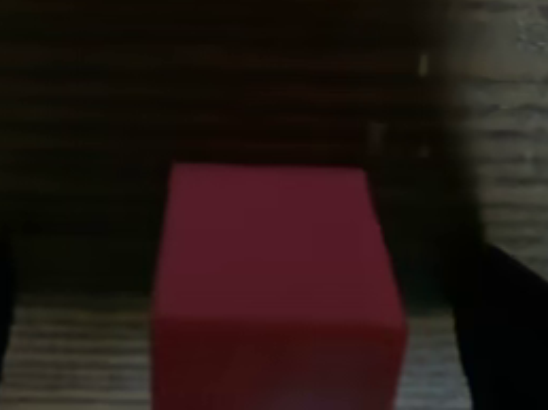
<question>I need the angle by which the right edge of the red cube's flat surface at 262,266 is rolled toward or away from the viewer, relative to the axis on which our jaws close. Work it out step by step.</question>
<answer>Normal (right, down, forward): [0.05, -0.78, -0.63]
Line between the fingertips: [1.00, 0.02, 0.01]
Result: Away from the viewer by 2 deg.</answer>
